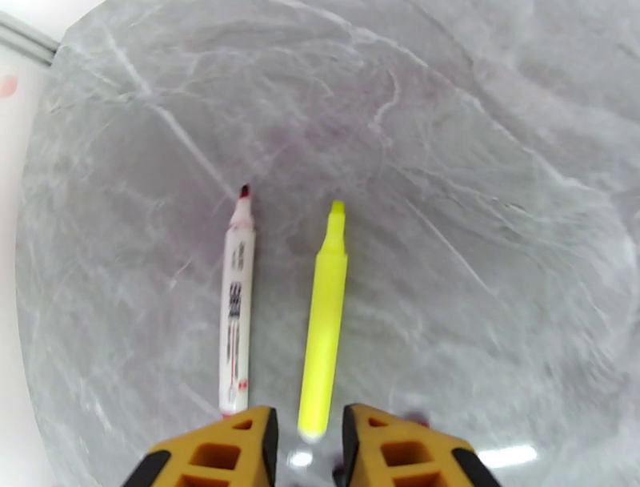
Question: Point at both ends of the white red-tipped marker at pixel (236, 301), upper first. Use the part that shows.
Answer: (244, 185) and (234, 415)

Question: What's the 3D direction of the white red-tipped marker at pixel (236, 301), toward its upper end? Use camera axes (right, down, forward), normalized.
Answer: x=0.06, y=-1.00, z=0.07

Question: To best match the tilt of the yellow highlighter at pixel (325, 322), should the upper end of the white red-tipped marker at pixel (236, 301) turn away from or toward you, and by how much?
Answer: 0°

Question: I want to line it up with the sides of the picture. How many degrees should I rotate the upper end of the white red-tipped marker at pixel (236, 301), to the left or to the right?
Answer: turn it left by 2°

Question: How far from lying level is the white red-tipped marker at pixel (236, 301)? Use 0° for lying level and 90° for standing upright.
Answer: 0°

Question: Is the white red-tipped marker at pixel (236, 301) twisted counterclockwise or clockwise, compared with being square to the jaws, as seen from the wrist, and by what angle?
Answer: CW by 4°

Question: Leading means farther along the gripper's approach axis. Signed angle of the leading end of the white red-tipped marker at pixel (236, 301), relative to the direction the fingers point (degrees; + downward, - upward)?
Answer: -60

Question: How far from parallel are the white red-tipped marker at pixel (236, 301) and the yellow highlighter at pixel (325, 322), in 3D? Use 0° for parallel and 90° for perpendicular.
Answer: 3°

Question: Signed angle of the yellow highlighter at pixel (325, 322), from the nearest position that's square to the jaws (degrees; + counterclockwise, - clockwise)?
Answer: -7

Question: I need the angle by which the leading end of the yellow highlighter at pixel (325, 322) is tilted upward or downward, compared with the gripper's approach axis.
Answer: up by 59°

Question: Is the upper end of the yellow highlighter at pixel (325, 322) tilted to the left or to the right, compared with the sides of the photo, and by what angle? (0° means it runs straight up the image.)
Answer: right by 7°

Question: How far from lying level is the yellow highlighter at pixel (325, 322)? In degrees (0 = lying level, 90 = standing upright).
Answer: 2°

